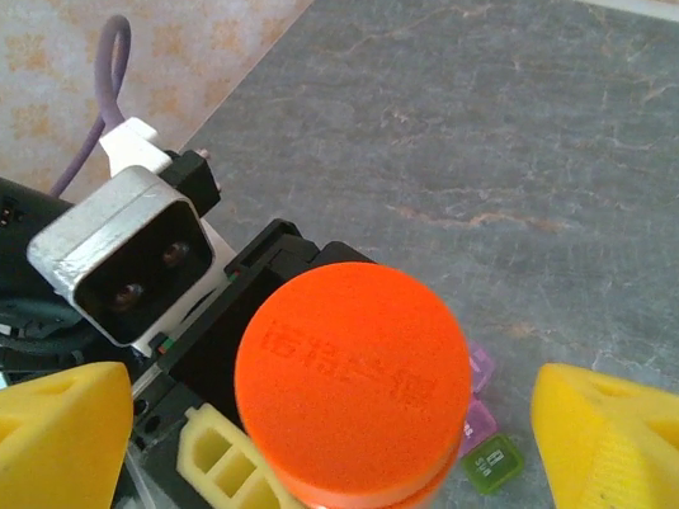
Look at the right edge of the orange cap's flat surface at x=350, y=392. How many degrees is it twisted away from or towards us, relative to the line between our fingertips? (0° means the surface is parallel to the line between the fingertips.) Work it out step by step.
Normal (right, down, forward): x=-0.02, y=-0.49, z=-0.87
Line between the fingertips: x=1.00, y=0.00, z=0.02
Result: Towards by 2°.
